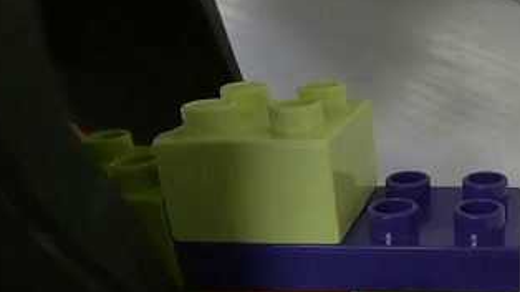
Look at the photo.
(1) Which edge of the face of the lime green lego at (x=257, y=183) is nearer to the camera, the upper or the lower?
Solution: Upper.
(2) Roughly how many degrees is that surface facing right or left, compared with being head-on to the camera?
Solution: Left by 23°.
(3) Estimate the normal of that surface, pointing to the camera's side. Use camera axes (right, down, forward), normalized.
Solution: x=-0.36, y=0.31, z=-0.88
